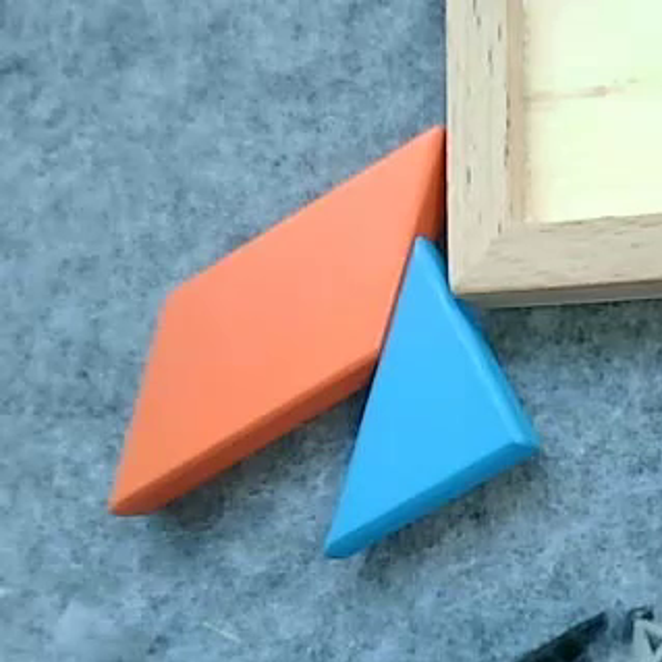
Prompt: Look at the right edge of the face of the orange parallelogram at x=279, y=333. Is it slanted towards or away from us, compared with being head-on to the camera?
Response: Towards

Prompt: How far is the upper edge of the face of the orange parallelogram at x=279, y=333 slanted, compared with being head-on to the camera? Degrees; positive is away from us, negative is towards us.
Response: 15

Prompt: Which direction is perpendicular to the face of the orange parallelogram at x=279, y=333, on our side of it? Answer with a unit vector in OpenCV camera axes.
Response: (-0.49, -0.23, -0.84)

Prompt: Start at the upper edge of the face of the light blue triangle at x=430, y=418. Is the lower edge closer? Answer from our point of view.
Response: Yes

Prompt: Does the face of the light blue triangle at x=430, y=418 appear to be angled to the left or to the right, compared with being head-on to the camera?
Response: Left

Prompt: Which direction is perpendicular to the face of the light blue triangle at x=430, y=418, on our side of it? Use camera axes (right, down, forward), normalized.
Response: (-0.49, -0.22, -0.85)

